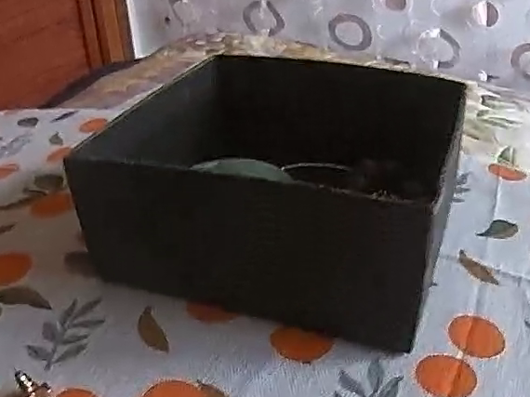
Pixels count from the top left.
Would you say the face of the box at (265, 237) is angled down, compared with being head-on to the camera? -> Yes
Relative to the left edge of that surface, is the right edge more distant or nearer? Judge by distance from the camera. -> Nearer
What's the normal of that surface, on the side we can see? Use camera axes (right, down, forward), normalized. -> [-0.37, 0.48, -0.79]
